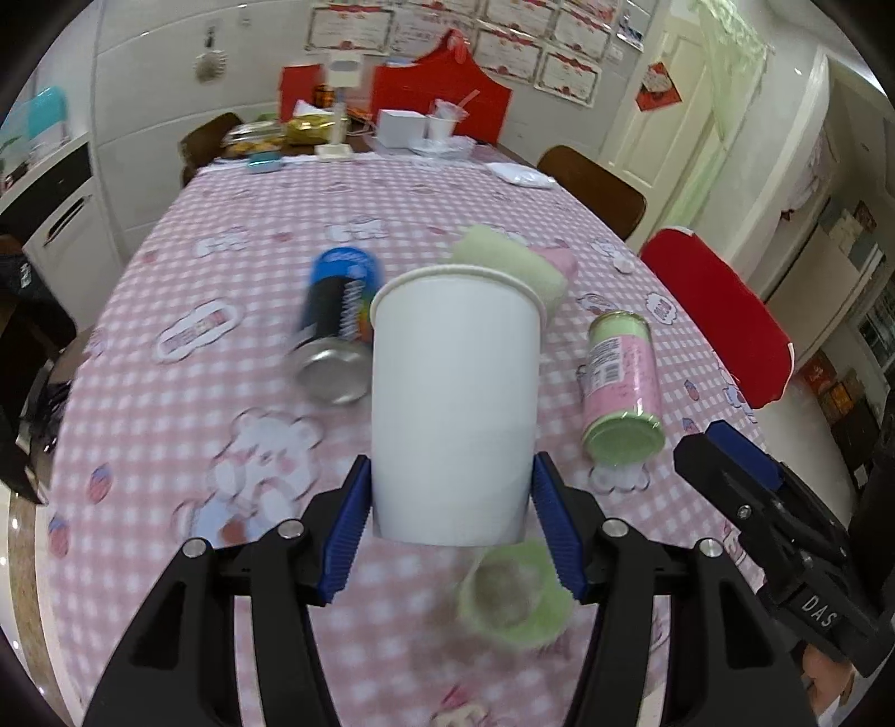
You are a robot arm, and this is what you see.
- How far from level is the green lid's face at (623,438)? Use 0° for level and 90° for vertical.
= 86 degrees
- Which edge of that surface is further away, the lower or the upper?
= lower
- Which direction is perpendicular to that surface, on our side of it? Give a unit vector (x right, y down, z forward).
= [-0.28, 0.64, -0.71]
